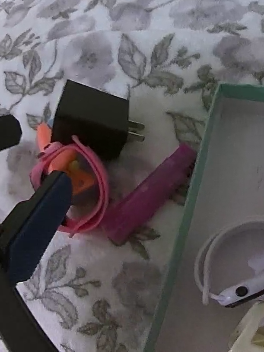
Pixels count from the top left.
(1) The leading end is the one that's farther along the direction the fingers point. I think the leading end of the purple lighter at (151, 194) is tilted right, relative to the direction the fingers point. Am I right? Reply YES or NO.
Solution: YES
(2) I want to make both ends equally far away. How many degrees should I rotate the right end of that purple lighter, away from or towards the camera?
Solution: Turn it away from the camera by 3 deg.
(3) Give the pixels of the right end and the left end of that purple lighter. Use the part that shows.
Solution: (194, 151) and (106, 235)
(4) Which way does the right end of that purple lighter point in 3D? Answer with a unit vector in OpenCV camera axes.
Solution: x=0.72, y=-0.69, z=-0.05
